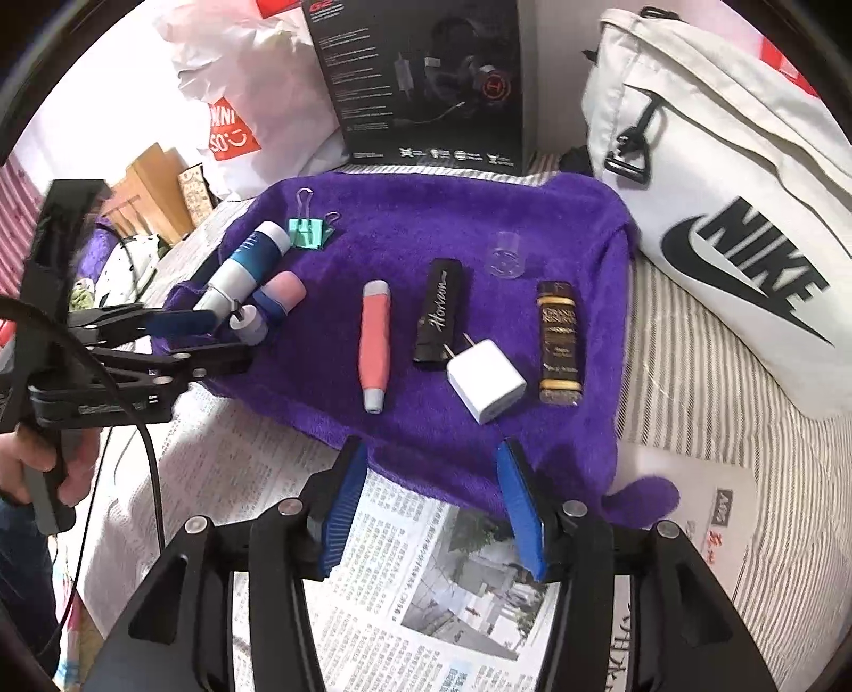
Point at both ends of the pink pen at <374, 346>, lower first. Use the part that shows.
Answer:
<374, 413> and <376, 280>
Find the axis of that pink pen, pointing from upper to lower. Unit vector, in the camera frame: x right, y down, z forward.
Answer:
x=0.06, y=0.86, z=-0.51
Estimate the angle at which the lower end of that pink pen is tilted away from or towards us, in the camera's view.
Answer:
32° towards us
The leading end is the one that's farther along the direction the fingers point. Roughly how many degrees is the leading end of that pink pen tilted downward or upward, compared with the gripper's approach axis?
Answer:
47° upward
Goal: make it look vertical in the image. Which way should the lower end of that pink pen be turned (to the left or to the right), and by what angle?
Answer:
turn it 1° to the right
